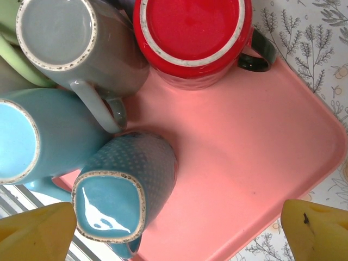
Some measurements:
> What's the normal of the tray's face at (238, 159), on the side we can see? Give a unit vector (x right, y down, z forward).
[-0.07, 0.10, -0.99]
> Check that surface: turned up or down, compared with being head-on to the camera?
down
